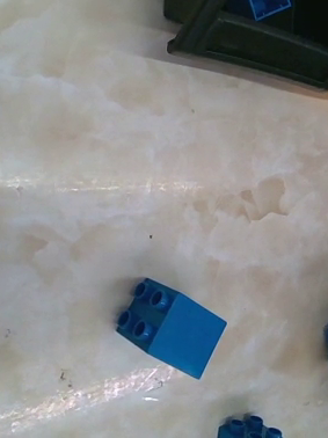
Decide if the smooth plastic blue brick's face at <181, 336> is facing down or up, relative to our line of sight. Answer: Down
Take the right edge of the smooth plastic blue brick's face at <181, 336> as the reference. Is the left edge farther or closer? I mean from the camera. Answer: Closer
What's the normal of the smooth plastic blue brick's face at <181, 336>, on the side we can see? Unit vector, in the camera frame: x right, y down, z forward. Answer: (0.53, 0.12, -0.84)
